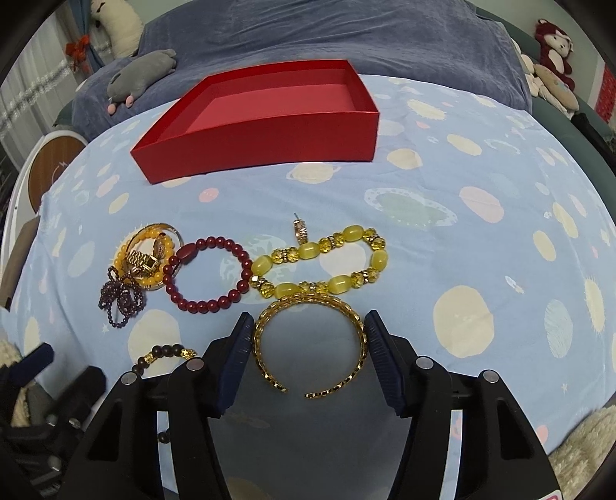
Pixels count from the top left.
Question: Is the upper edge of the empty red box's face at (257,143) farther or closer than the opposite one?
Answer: Closer.

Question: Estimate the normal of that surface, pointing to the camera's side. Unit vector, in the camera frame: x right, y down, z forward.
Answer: (-0.02, 0.84, -0.54)

